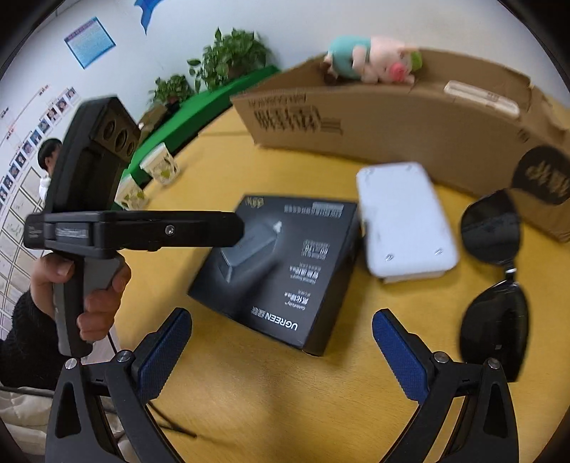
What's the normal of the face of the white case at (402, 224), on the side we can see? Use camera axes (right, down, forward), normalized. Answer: x=-0.35, y=-0.59, z=-0.73
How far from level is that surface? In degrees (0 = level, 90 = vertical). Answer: 1 degree.
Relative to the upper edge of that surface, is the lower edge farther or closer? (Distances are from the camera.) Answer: Closer.
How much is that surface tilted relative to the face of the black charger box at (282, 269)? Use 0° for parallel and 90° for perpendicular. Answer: 3 degrees.
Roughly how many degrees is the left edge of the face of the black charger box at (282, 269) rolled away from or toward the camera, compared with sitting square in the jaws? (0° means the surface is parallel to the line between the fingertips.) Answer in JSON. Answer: {"direction": "away", "degrees": 23}
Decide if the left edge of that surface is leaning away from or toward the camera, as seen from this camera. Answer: Away.
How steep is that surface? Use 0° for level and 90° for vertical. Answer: 2 degrees.
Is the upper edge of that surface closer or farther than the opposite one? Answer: Farther.
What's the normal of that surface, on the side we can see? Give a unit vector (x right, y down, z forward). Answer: x=-0.37, y=-0.54, z=-0.75
